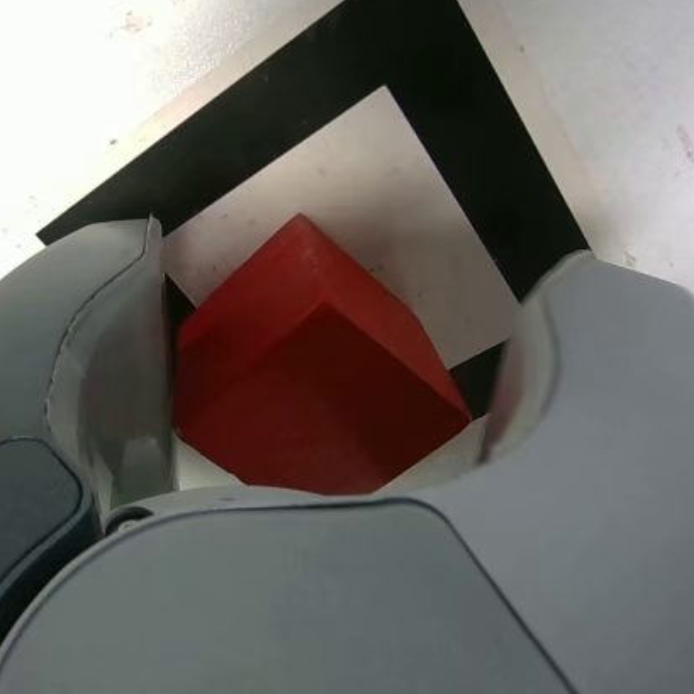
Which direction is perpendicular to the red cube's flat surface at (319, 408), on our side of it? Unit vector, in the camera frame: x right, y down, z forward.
[0.16, 0.50, -0.85]
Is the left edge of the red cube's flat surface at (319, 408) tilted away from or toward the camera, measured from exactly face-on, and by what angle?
8° toward the camera
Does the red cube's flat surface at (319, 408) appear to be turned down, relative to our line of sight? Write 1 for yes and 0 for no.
1
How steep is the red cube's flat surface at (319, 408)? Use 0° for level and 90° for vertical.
4°
